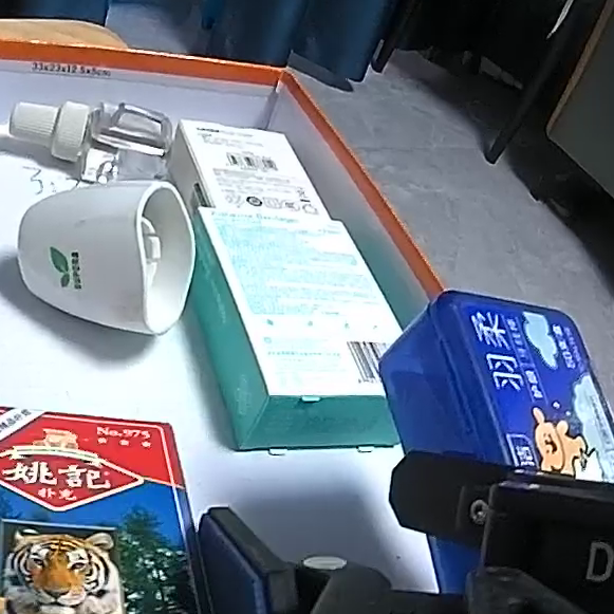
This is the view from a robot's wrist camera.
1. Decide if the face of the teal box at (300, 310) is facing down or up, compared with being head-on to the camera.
up
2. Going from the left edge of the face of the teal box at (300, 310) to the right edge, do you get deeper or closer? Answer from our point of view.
deeper
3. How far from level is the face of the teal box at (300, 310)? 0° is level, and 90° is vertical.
0 deg
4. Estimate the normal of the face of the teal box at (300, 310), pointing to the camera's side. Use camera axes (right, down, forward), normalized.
[0.37, -0.71, -0.60]
